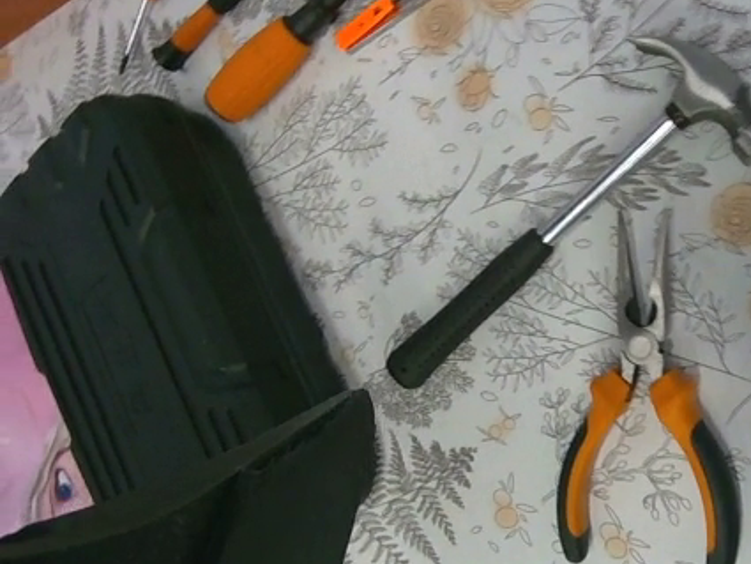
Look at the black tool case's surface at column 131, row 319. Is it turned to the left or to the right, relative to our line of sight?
left

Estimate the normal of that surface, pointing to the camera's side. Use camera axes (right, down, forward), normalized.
(-0.62, 0.03, -0.79)

